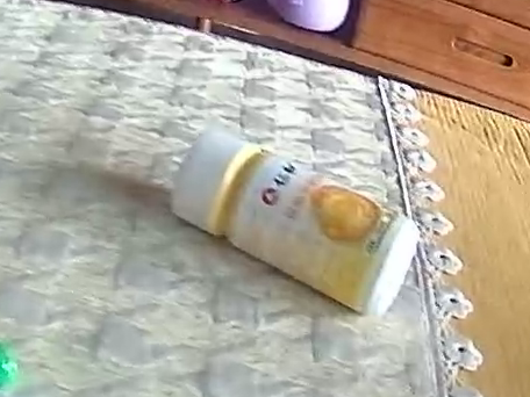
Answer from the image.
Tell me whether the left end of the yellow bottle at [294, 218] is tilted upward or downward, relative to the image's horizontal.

up

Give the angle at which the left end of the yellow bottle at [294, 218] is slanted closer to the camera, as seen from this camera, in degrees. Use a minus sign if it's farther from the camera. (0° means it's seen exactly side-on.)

-15

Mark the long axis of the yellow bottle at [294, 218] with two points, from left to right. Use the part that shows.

[181, 160] and [406, 279]

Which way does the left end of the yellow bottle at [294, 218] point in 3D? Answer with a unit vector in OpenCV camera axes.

[-0.86, -0.43, 0.29]

